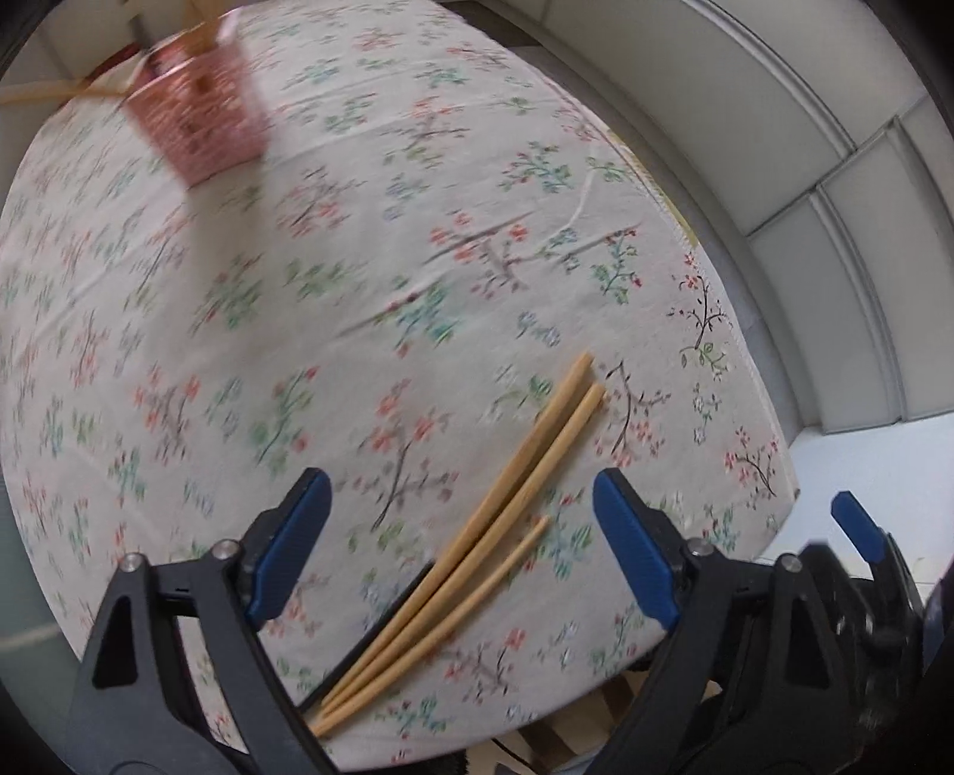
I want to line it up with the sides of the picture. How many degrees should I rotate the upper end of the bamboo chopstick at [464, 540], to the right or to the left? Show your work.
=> Ends: upper [590, 354]; lower [320, 705]
Result: turn it to the left by 38°
